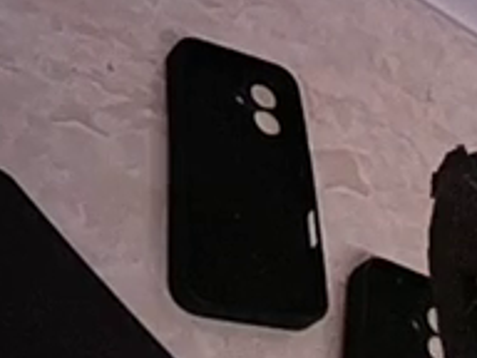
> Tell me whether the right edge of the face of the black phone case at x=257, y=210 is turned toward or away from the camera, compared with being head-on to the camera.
away from the camera
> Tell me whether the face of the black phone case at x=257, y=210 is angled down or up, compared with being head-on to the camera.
up
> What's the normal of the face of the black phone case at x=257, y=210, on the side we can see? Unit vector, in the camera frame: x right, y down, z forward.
x=0.54, y=-0.47, z=-0.70
